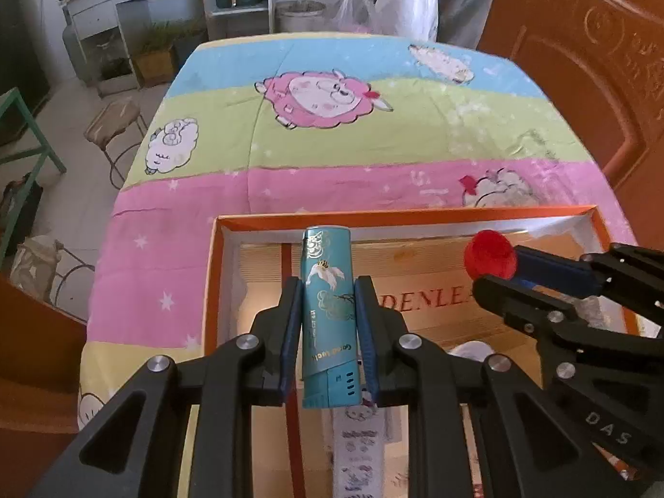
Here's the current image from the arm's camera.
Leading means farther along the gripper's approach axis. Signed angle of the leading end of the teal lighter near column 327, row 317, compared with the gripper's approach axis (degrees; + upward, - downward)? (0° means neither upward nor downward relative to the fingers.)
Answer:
36
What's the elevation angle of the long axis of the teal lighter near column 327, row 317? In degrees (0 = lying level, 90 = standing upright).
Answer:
3°.
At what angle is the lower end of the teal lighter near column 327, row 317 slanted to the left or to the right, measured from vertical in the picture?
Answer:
Right by 3°.
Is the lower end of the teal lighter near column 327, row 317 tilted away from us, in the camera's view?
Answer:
Nope.
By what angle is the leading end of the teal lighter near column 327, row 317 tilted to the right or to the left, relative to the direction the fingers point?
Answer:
Left by 3°.
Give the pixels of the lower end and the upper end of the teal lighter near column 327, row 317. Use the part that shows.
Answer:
column 331, row 407 and column 323, row 226
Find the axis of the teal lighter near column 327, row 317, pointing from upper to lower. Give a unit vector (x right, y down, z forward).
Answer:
[0.05, 0.86, -0.51]
